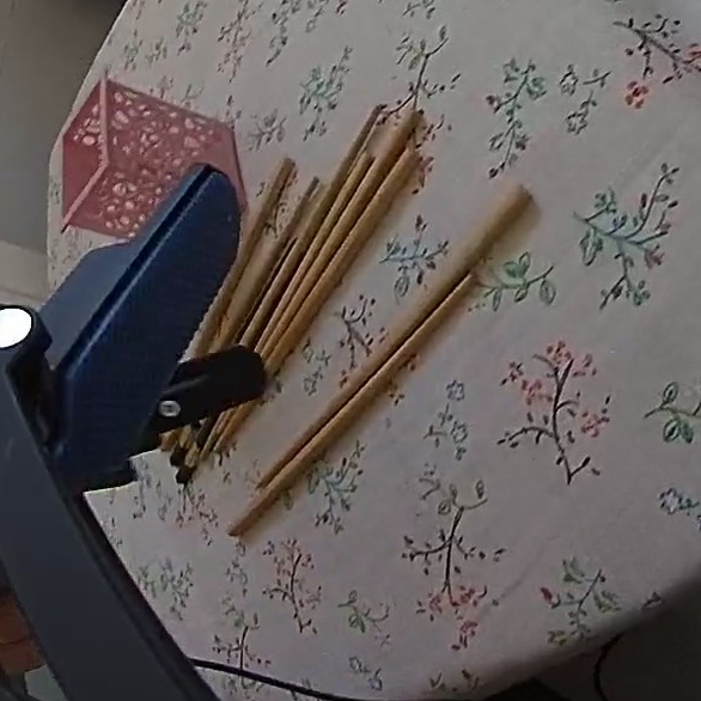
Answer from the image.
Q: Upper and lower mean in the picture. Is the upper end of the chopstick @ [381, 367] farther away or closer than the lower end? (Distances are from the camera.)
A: Closer.
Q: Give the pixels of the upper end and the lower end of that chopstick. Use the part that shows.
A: [529, 192] and [229, 532]
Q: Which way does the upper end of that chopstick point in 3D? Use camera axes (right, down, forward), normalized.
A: (0.52, -0.64, -0.56)
